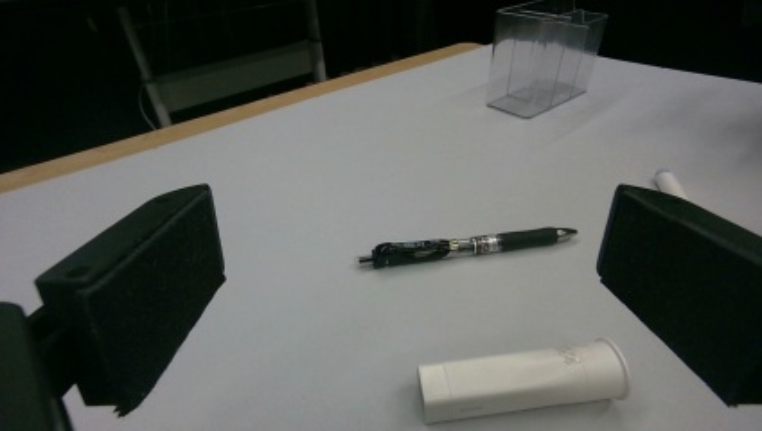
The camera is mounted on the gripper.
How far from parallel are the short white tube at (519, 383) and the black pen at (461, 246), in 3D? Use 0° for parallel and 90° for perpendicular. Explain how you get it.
Ends: right (628, 367); left (421, 397)
Axis, left to right (right, down, forward): x=0.99, y=-0.14, z=0.00
Other ends: right (576, 234); left (357, 258)
Other axis, left to right: x=0.99, y=-0.10, z=0.09
Result: 6 degrees
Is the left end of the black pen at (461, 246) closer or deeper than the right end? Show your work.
Ends: left (357, 258); right (576, 234)
Axis, right to left (right, down, forward): x=-0.99, y=0.10, z=-0.09
Result: closer
